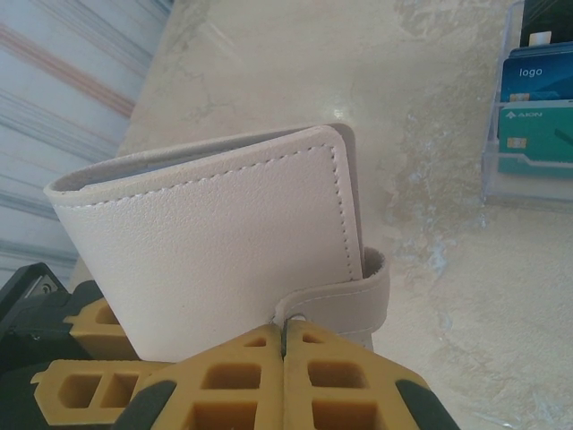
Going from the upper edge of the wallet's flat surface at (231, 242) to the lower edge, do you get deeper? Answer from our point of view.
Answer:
yes
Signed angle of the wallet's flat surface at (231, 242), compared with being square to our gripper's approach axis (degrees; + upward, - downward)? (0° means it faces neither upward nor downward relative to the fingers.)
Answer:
-5
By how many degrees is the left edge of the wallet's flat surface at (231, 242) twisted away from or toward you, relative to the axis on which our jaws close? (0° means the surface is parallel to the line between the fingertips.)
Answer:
toward by 3°
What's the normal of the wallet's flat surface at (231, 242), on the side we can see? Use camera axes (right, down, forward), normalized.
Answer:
[0.04, 0.53, -0.85]
